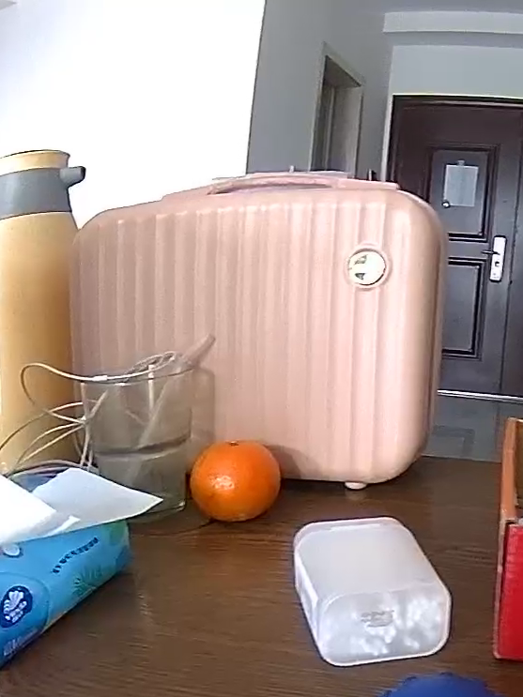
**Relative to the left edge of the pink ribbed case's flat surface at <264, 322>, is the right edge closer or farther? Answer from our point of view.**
Closer.

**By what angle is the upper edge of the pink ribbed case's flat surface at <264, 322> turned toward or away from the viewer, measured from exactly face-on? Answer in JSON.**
{"direction": "toward", "degrees": 6}

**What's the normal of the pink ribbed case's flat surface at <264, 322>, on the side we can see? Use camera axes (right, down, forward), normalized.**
x=-0.31, y=0.14, z=-0.94

